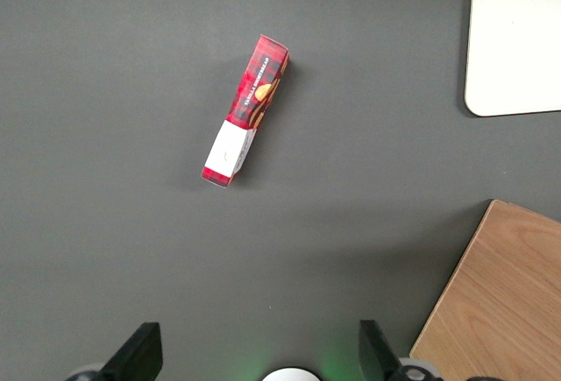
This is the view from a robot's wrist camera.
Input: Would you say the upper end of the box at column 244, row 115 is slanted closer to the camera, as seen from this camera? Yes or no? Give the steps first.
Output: Ends: upper column 279, row 43; lower column 213, row 182
Axis, lower to upper (right, down, forward): (0.47, -0.84, -0.28)
Result: Yes
